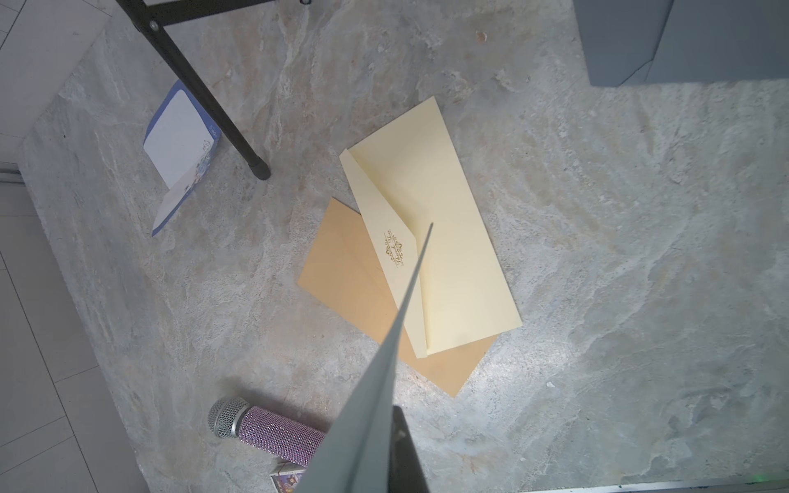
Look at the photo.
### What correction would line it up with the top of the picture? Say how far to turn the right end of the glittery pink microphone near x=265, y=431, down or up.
Turn it 21° up

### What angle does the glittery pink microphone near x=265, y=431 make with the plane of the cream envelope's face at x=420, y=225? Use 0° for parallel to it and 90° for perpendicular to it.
2°

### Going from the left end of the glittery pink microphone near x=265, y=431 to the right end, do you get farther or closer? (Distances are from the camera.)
Closer

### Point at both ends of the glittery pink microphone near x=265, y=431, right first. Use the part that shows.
x=318, y=451 and x=210, y=410

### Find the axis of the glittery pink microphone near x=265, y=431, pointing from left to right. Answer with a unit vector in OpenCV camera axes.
(0.97, 0.15, -0.21)

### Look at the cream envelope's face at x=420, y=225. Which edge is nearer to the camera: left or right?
The right edge

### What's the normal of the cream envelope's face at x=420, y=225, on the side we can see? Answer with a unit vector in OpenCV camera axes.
(-0.27, 0.10, -0.96)

